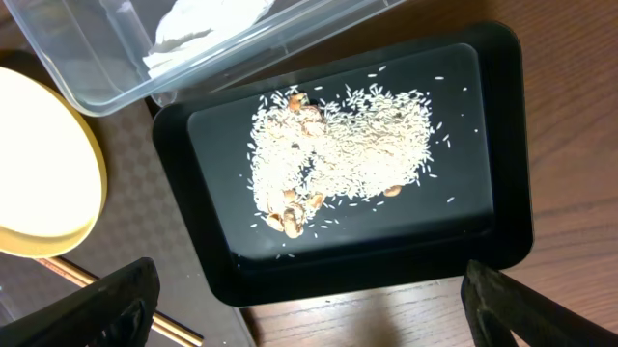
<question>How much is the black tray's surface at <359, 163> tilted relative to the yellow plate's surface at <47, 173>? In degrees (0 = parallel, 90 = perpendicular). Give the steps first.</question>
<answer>Normal (right, down, forward): (-0.09, 0.30, -0.95)
Other normal: (-0.09, 0.28, -0.95)
Result: 1°</answer>
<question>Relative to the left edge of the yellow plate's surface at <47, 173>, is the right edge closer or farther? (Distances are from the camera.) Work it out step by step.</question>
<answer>Normal (right, down, forward): (-0.09, 0.28, -0.95)
Result: Closer</answer>
